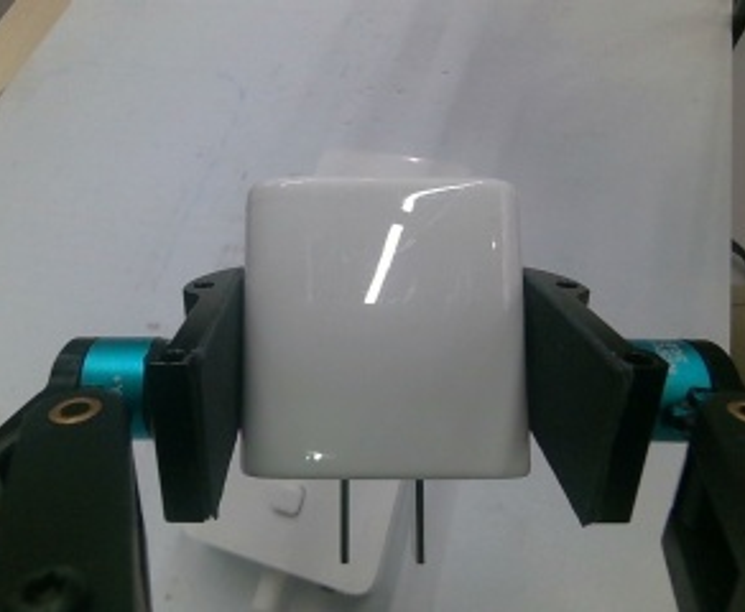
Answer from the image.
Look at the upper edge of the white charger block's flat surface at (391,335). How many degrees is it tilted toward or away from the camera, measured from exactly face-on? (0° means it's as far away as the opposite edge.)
7° away
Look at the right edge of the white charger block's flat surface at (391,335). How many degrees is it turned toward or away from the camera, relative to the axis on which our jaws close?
2° toward
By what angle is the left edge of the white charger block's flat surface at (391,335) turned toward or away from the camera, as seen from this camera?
4° toward
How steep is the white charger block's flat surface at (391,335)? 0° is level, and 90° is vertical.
21°
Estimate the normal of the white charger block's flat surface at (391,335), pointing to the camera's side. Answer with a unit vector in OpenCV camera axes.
(0.03, -0.17, -0.98)
